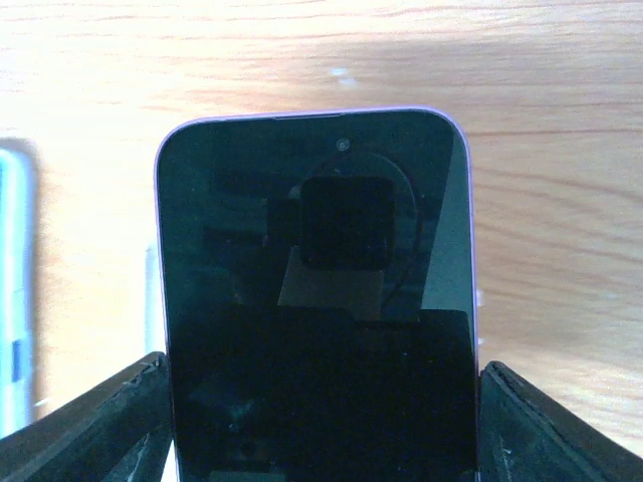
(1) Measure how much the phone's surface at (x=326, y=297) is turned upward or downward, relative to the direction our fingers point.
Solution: 29° up
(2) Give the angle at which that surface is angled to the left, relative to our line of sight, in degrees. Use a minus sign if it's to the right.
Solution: 5
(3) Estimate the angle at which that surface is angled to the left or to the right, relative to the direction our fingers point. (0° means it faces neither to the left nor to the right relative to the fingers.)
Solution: 5° left
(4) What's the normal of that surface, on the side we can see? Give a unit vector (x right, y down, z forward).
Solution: x=-0.10, y=-0.01, z=-1.00
